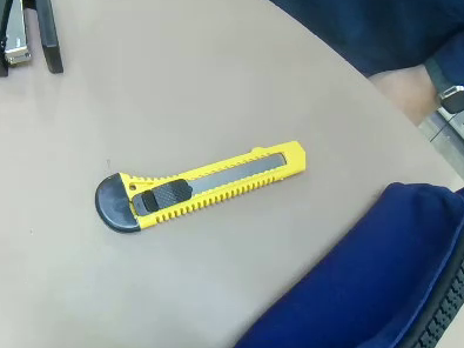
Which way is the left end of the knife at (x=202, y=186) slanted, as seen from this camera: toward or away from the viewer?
Toward
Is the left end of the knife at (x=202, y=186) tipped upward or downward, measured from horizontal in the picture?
Down
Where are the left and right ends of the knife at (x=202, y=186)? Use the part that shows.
(x=99, y=218) and (x=306, y=156)
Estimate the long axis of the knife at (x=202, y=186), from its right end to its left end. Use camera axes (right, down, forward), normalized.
[-0.85, 0.25, -0.47]
